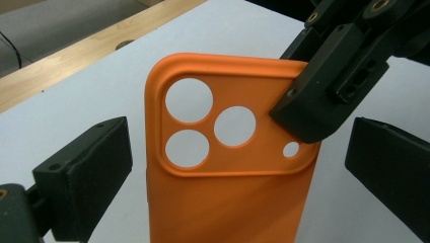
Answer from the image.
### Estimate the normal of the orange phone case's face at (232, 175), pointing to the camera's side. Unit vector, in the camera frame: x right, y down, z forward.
x=0.13, y=0.41, z=-0.90

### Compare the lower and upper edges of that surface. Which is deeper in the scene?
lower

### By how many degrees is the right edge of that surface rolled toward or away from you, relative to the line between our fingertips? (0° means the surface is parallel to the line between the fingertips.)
away by 7°

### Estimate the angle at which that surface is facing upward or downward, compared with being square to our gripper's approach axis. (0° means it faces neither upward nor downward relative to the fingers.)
down by 7°

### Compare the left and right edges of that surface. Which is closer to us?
left

